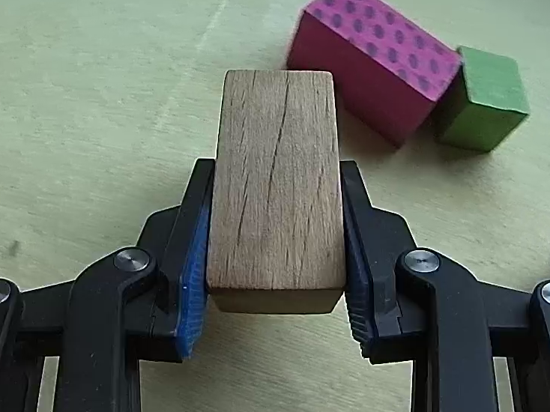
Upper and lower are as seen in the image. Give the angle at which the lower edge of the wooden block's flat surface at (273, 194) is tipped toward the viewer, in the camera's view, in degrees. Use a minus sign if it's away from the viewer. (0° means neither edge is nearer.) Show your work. Normal (right, down, forward): [0.02, -0.37, -0.93]
Result: 23
